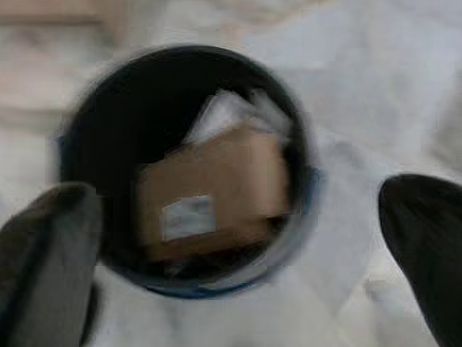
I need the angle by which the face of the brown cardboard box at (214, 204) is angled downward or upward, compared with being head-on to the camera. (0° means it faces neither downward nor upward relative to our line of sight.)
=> 5 degrees up.
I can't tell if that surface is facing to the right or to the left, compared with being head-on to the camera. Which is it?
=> Left.
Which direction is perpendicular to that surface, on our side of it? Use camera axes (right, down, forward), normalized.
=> x=-0.70, y=-0.11, z=-0.70
